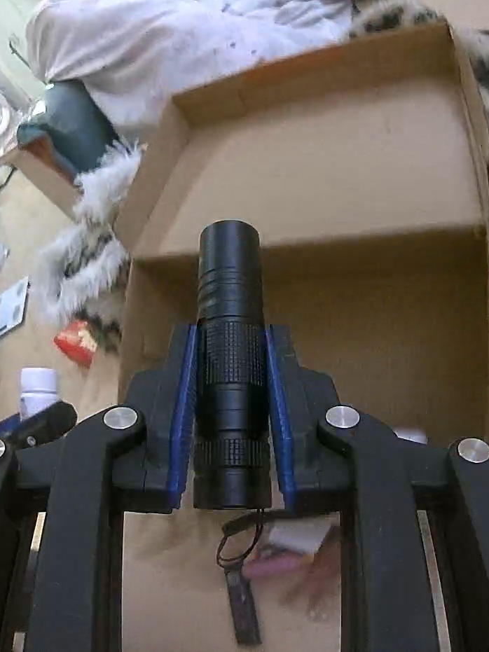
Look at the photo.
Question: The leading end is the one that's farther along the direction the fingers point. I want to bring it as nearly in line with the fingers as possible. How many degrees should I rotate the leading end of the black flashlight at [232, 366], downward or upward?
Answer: turn it 43° downward

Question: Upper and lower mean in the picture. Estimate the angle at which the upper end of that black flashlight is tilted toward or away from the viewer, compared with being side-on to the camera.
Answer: 16° away from the viewer

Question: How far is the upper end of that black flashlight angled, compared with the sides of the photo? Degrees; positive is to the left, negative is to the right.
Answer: -1

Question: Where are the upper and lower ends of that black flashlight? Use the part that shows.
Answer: [233, 221] and [230, 509]

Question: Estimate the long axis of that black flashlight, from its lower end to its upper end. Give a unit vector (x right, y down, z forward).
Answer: x=0.00, y=-0.94, z=0.34

